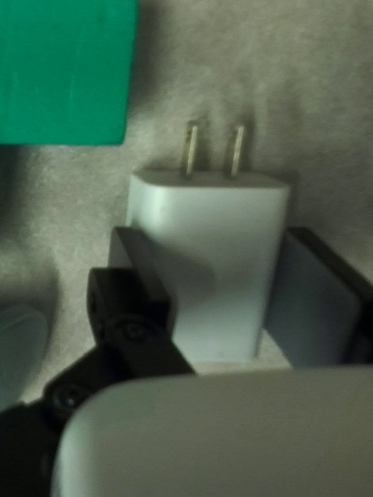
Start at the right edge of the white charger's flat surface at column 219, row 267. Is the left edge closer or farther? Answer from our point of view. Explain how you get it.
Normal (right, down, forward): [0.31, 0.32, -0.90]
Result: closer
